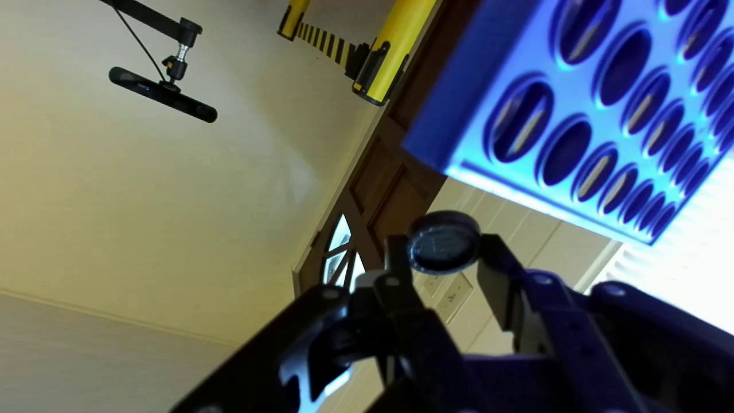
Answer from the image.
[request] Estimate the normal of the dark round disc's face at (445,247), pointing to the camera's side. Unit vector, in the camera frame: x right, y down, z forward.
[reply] x=0.09, y=0.60, z=-0.80
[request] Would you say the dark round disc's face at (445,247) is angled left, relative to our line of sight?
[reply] nope
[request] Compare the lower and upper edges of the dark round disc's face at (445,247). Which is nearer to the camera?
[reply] upper
